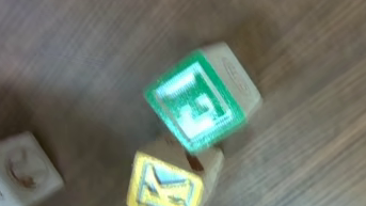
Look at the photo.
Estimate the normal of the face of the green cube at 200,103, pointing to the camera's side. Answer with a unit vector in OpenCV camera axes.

(-0.40, 0.26, -0.88)

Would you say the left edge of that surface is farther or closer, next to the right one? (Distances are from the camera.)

farther

